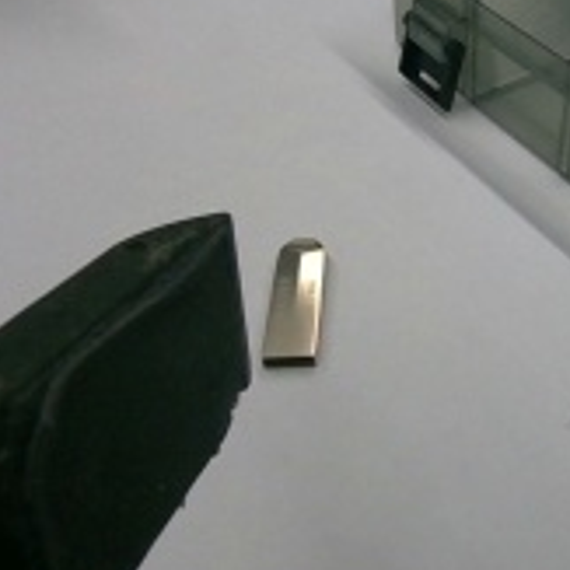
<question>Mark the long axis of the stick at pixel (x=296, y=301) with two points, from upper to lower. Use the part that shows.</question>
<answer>(x=304, y=238) and (x=288, y=366)</answer>
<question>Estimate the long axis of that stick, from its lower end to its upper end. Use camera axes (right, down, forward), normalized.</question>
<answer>x=0.09, y=-0.77, z=0.63</answer>
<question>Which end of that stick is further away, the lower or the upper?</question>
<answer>the upper end</answer>
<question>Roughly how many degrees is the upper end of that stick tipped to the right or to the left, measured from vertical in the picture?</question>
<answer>to the right by 7 degrees</answer>
